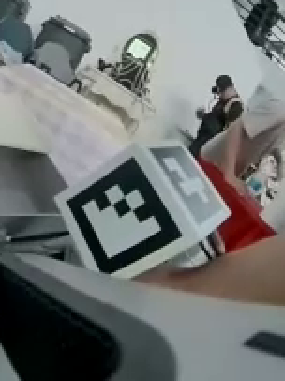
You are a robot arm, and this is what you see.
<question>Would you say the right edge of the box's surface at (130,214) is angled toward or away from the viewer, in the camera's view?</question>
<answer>toward</answer>
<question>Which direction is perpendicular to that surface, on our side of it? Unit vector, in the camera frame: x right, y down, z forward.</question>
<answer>[-0.23, -0.07, -0.97]</answer>
